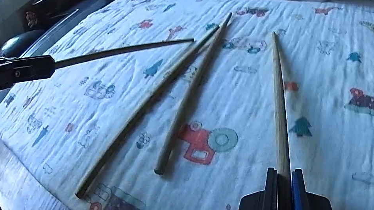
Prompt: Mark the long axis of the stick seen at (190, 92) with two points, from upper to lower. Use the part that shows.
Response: (231, 13) and (157, 174)

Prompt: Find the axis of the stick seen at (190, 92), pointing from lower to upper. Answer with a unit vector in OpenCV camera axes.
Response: (0.32, -0.72, 0.62)

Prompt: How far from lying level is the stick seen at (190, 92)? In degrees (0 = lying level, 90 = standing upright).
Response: 1 deg

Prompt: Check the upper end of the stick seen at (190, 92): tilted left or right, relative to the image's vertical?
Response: Right

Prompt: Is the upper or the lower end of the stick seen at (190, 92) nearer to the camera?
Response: Lower

